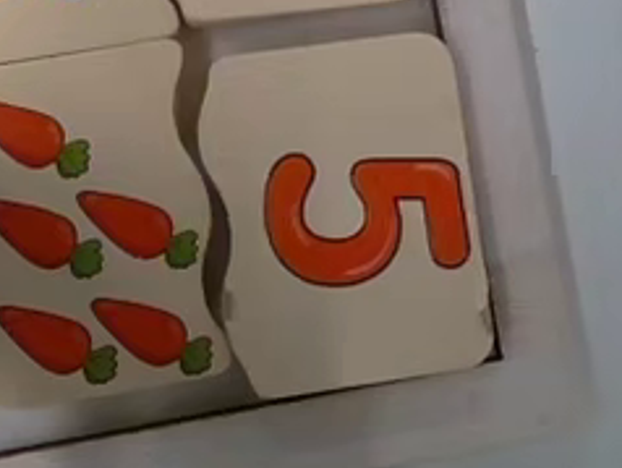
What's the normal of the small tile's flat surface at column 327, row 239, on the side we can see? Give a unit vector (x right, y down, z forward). [0.16, 0.12, -0.98]
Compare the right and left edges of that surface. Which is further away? Right.
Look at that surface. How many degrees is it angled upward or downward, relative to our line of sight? 7° down.
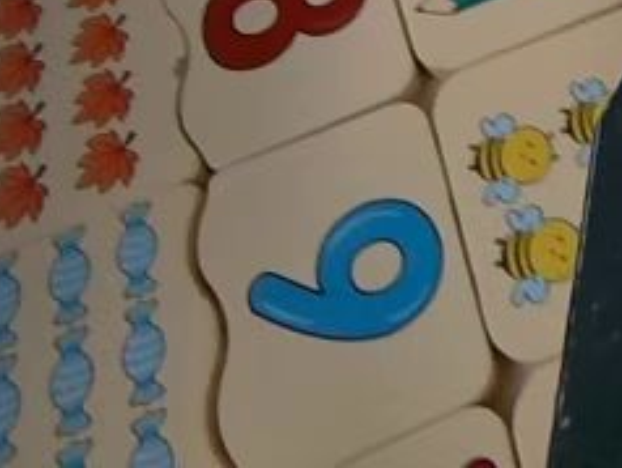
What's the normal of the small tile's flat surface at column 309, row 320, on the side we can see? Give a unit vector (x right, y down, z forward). [-0.35, -0.25, -0.90]
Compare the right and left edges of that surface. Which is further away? Left.
